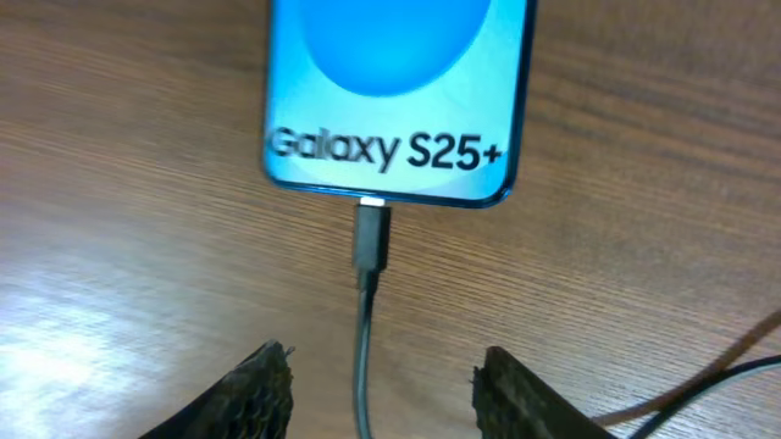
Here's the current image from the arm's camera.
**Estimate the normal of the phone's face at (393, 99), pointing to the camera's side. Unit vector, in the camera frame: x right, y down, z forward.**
(-0.30, 0.09, -0.95)

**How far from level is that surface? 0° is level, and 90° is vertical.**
14 degrees

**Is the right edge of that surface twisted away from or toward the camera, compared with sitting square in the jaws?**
toward

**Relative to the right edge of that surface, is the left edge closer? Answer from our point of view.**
no

